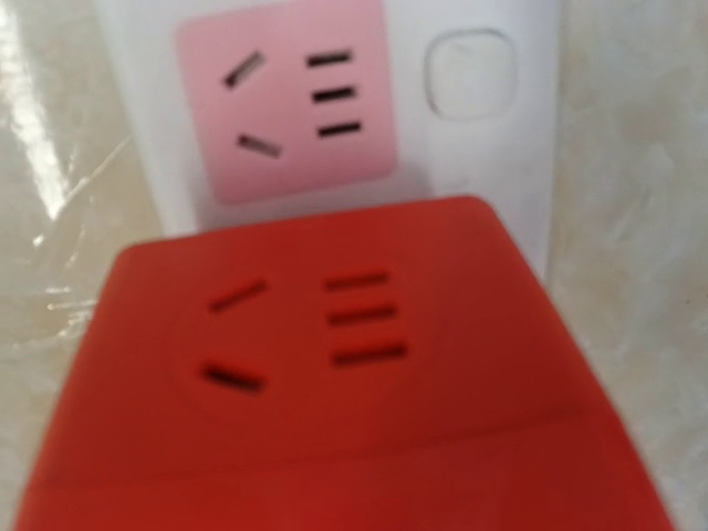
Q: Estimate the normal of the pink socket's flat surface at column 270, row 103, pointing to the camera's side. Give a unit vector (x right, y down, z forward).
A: x=0.15, y=0.56, z=-0.82
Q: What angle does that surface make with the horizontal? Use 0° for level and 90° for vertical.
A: 1 degree
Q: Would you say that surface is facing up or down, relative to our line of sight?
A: Down
